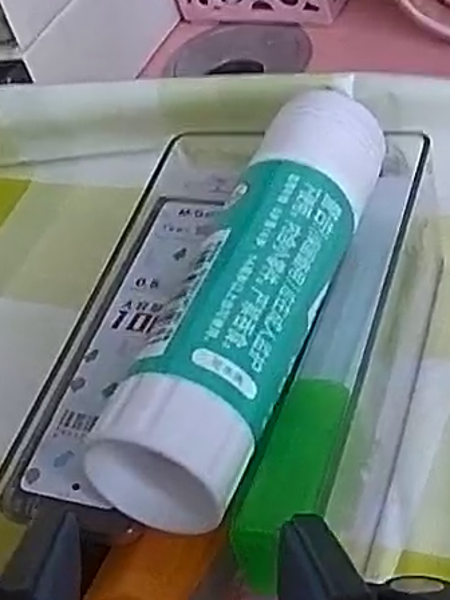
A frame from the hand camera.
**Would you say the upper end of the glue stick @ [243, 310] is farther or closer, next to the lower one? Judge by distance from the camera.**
farther

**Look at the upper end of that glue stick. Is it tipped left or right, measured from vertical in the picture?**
right

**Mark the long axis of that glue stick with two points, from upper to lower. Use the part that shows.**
[355, 101] and [129, 518]

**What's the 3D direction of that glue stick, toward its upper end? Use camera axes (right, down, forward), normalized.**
[0.39, -0.69, 0.62]

